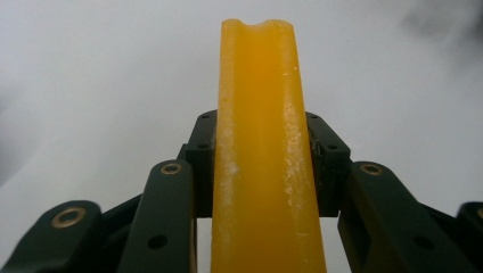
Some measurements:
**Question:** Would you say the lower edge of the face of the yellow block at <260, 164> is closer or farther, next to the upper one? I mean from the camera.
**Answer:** Closer

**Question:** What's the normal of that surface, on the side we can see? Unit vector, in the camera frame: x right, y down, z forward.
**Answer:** x=-0.01, y=-0.47, z=-0.88

